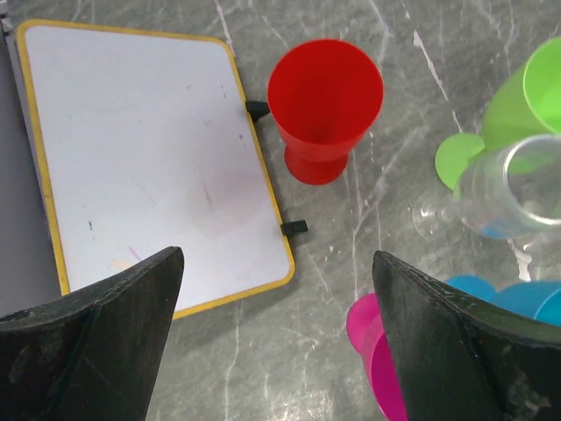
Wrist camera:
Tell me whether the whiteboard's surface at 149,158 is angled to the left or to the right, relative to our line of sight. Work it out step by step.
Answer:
Normal (right, down, forward): [0.46, -0.29, -0.84]
Result: right
